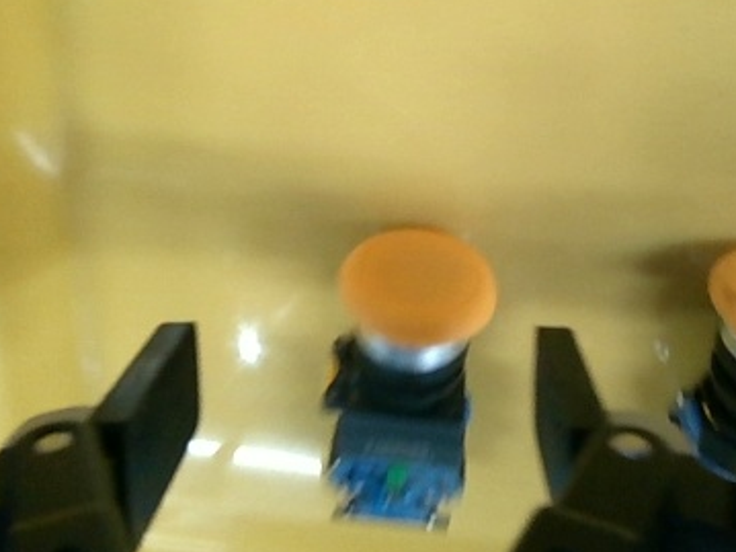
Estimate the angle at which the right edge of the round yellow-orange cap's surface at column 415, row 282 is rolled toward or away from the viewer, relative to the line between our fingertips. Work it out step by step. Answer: Normal (right, down, forward): (-0.03, -0.61, -0.80)
Line between the fingertips: (1.00, -0.01, -0.07)
Result: away from the viewer by 2 degrees
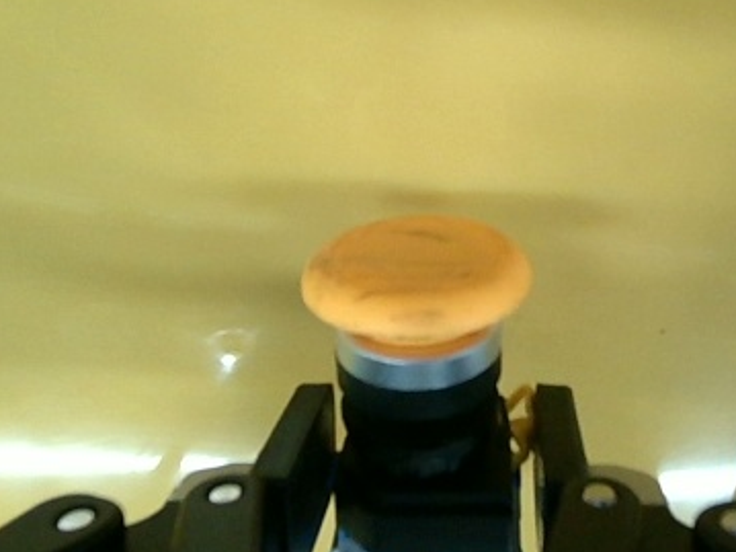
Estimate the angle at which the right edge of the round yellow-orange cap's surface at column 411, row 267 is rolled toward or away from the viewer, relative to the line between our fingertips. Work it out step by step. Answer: Normal (right, down, forward): (-0.07, -0.78, -0.62)
Line between the fingertips: (0.99, 0.00, -0.15)
Result: away from the viewer by 2 degrees
